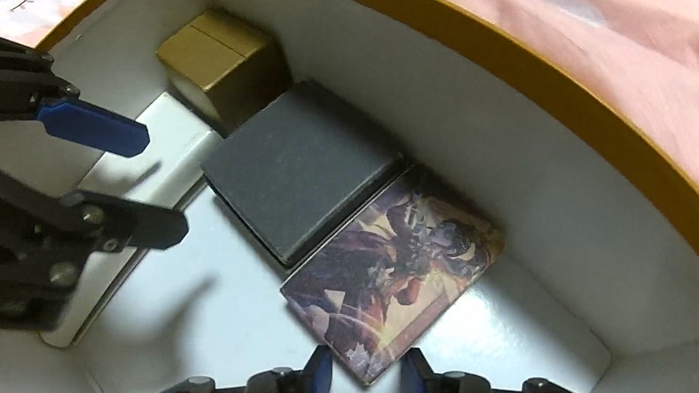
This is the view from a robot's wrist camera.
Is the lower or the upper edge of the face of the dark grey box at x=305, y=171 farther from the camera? The upper edge
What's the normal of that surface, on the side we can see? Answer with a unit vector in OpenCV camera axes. (-0.07, -0.41, -0.91)
